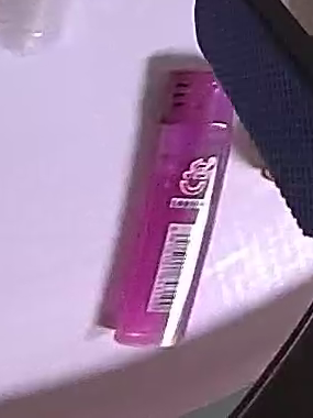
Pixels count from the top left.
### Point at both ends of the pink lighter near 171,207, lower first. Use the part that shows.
130,347 and 200,63

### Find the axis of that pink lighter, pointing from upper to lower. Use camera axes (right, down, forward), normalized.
[-0.18, 0.96, 0.21]

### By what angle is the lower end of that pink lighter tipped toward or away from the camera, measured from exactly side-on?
away by 13°

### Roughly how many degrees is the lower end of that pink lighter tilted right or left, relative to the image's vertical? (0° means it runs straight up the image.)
left by 14°

